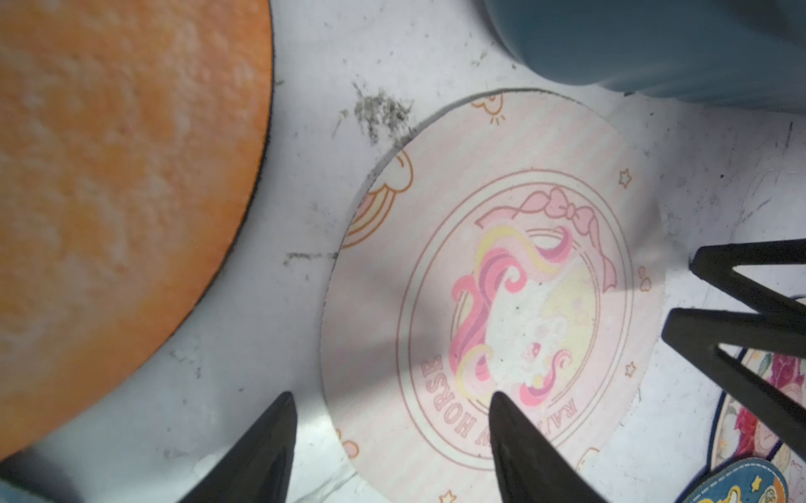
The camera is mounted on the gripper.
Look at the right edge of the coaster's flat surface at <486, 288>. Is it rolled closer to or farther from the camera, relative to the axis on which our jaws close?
farther from the camera

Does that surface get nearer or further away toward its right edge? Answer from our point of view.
further away

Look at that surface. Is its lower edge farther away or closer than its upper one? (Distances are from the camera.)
farther away

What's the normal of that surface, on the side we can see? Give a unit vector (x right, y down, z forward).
(0.34, 0.14, -0.93)

